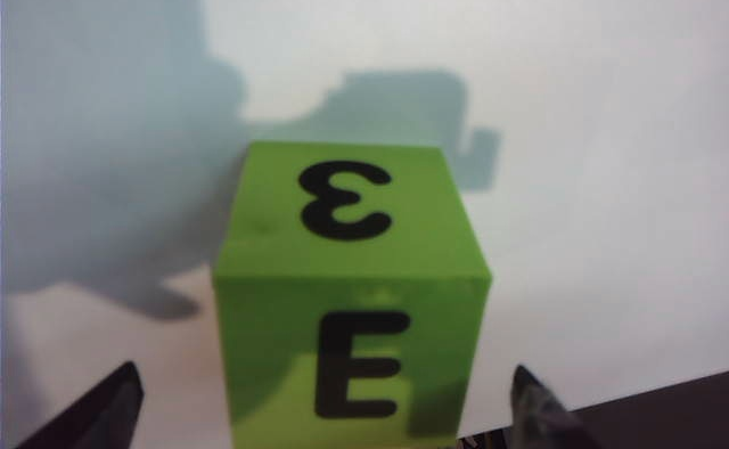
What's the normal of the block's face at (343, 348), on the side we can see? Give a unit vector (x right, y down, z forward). [0.07, 0.55, -0.83]
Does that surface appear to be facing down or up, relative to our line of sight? Down
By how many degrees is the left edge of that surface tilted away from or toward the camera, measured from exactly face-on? Toward the camera by 4 degrees
